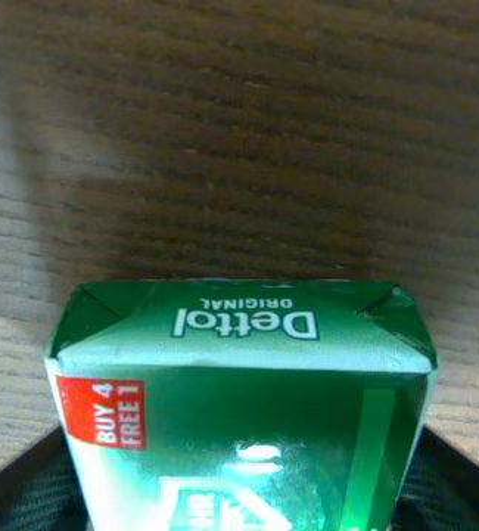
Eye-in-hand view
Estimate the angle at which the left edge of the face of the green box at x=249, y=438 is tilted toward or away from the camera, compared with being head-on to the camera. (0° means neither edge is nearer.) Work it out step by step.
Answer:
Normal (right, down, forward): x=0.01, y=0.39, z=-0.92
Result: 2° toward.
